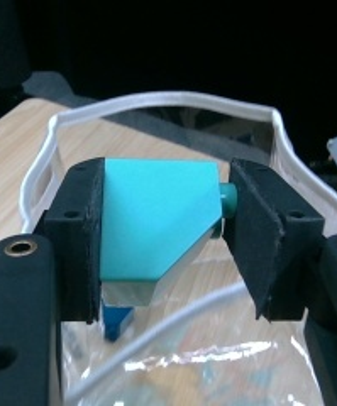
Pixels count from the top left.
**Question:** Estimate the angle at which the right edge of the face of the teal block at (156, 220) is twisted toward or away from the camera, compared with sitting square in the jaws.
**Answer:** 1° away from the camera

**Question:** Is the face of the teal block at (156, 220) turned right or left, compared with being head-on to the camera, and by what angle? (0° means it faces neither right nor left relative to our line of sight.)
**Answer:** 3° right

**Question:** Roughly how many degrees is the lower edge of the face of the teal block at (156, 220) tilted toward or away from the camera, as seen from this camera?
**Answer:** 27° toward the camera

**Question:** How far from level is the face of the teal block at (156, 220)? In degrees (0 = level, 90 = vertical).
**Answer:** 13°

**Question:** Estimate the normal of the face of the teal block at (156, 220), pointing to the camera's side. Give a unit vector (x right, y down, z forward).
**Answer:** [0.07, -0.50, -0.86]

